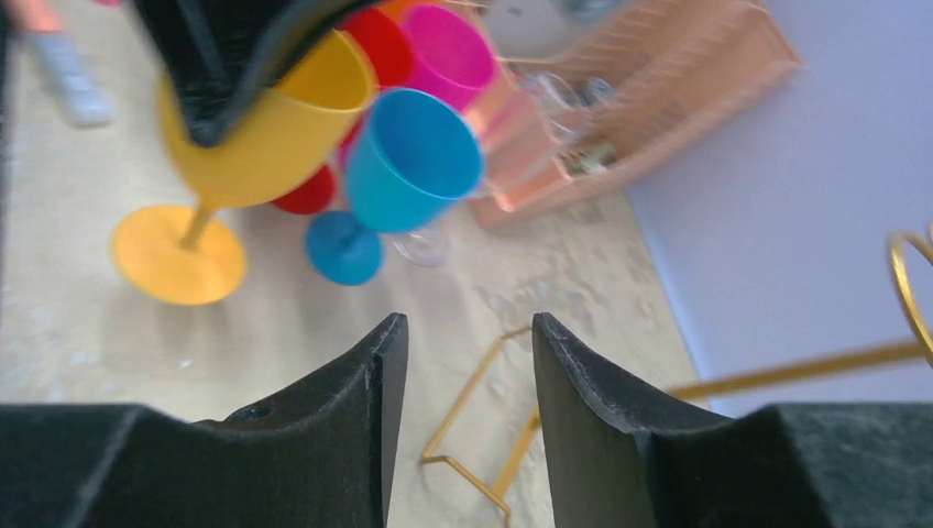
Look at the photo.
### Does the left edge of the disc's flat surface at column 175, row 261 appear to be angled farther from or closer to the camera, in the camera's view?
Closer.

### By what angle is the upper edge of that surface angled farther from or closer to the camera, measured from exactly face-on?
Farther by 29 deg.

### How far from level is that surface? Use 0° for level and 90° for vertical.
11 deg.

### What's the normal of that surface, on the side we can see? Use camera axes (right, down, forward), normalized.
(0.65, -0.46, -0.60)

